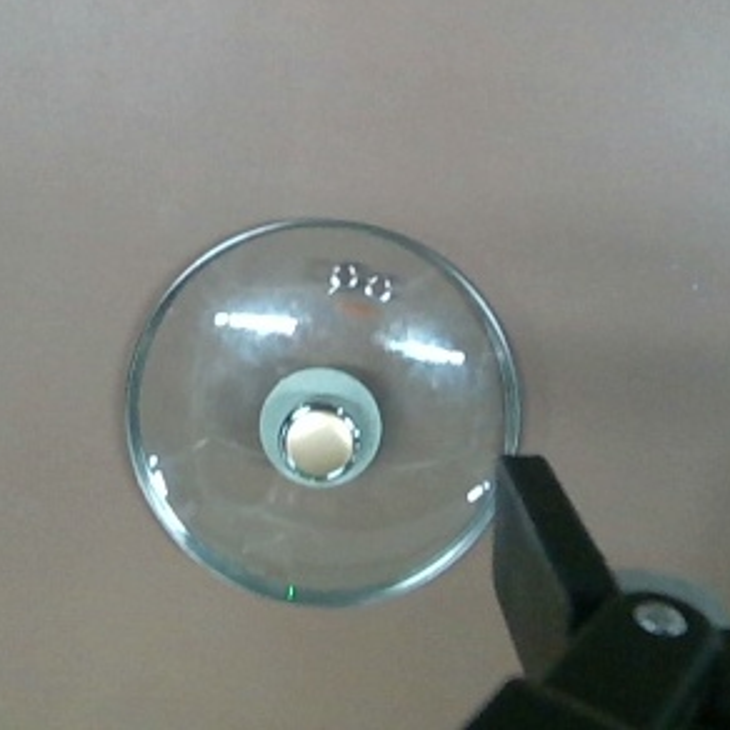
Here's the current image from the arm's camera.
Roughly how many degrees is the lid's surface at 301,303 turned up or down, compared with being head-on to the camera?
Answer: 11° down
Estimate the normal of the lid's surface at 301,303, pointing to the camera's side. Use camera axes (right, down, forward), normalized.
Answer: (0.04, 0.25, -0.97)
